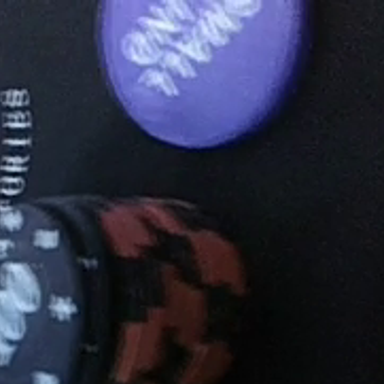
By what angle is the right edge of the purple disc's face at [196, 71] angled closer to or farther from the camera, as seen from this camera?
Closer by 43°.
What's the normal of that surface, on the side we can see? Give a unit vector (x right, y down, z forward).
x=-0.69, y=0.09, z=-0.72
